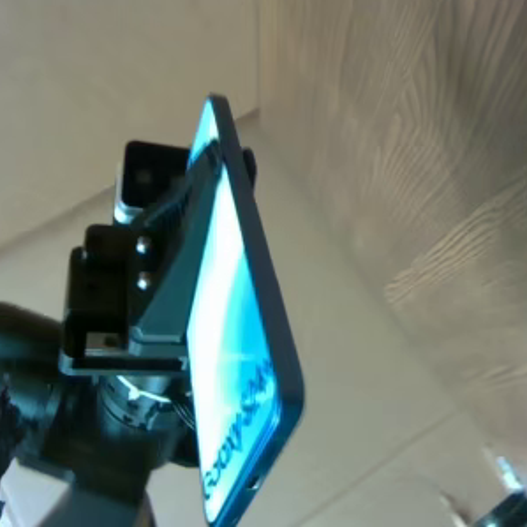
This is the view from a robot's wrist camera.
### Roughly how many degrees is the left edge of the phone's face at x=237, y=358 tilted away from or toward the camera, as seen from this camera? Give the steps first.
Normal (right, down, forward): x=-0.94, y=-0.09, z=-0.34
Result: away from the camera by 72°

